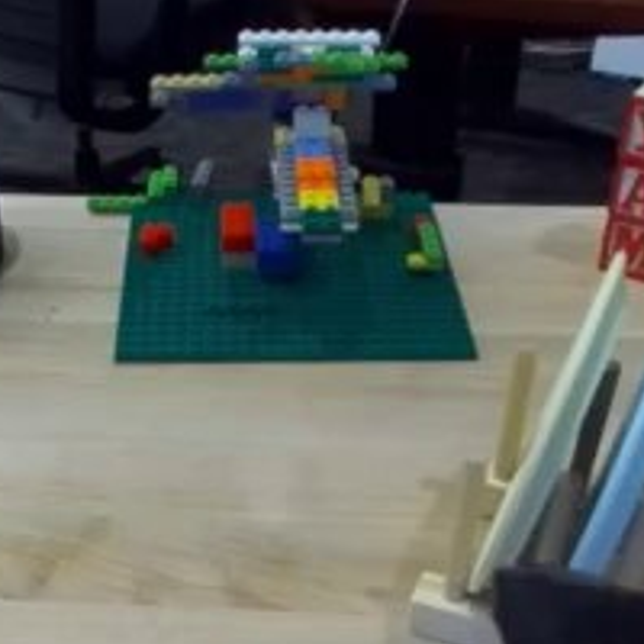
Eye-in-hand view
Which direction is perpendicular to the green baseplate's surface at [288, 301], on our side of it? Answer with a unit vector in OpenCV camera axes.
x=0.05, y=-0.84, z=-0.54

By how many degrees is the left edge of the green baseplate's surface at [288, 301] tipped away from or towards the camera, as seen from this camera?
3° towards

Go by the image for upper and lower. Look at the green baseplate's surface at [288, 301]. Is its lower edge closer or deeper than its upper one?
closer

